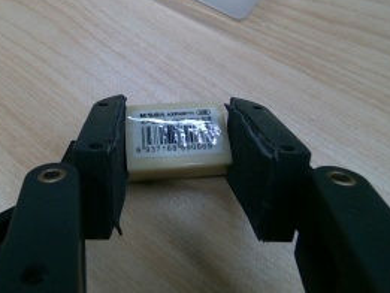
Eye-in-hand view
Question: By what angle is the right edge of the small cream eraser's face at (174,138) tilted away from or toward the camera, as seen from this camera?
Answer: 4 deg away

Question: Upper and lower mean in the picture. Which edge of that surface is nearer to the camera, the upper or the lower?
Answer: lower

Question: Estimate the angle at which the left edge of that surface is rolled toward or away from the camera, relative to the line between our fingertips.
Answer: 0 deg

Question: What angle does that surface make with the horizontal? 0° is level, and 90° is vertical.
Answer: 2 deg

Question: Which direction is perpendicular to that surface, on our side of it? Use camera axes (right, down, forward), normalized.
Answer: x=0.13, y=-0.35, z=-0.93

